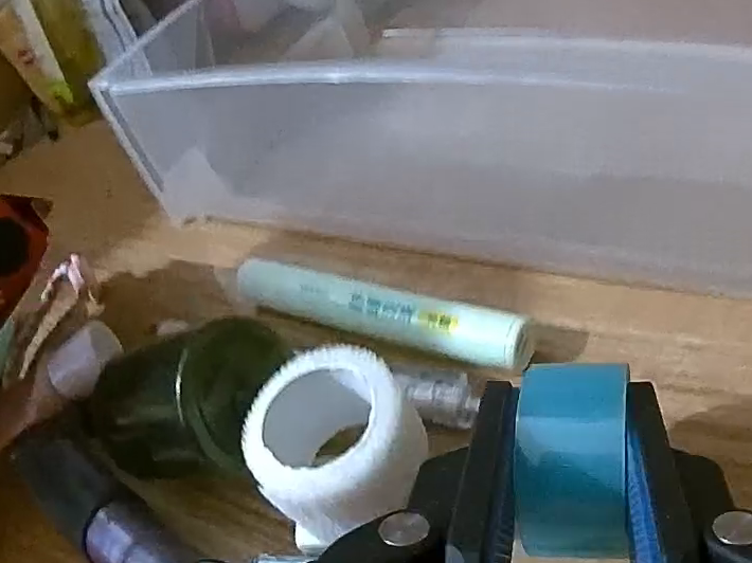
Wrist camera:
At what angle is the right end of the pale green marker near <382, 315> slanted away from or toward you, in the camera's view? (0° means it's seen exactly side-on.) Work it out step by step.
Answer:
Ends: right <532, 355>; left <233, 270>
Axis, left to right (right, down, forward): (0.78, 0.19, -0.59)
Result: 37° toward me.
